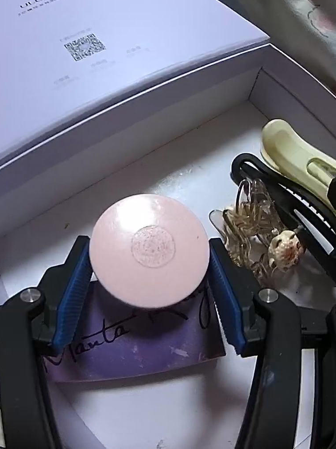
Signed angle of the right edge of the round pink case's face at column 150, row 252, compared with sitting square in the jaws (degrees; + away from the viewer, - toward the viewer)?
3
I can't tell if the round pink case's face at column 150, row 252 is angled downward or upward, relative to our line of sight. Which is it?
Up.
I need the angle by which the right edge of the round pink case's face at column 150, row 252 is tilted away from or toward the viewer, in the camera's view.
Away by 4 deg.
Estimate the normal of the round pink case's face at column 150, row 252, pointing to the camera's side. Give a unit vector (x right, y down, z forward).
[0.13, -0.29, -0.95]
